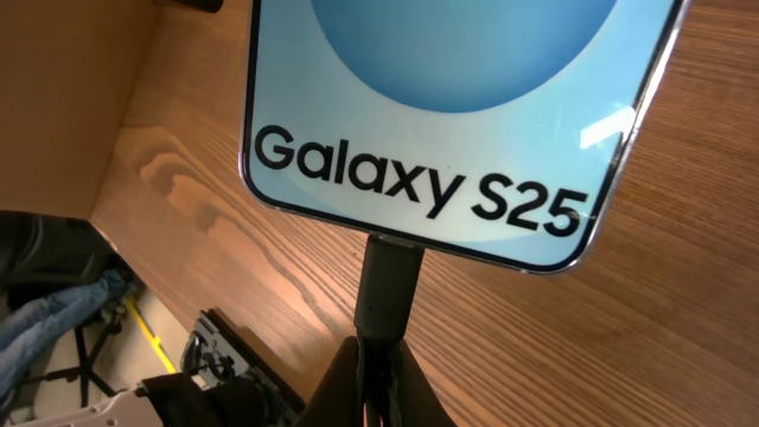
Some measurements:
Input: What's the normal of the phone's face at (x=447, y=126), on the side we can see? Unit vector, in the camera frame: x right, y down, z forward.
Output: x=-0.20, y=0.24, z=-0.95
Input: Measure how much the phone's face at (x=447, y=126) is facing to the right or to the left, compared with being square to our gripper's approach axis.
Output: 12° left
